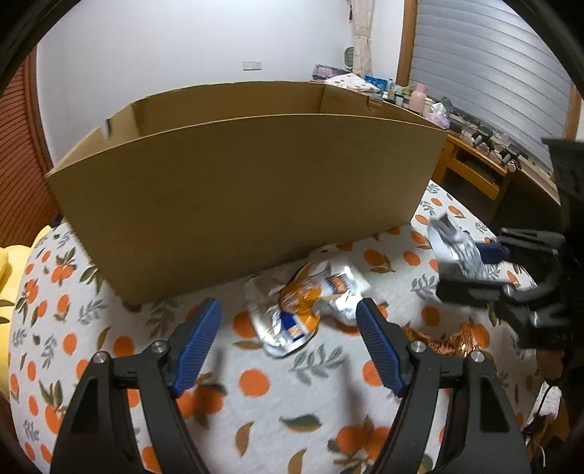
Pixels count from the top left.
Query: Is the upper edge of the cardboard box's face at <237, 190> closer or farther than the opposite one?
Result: Closer
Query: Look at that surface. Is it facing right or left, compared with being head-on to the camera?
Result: Right
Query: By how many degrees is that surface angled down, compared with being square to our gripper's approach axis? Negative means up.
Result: 34
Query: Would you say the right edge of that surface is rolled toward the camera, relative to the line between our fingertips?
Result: No
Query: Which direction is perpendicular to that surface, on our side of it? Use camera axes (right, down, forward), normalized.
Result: x=0.42, y=0.69, z=-0.60
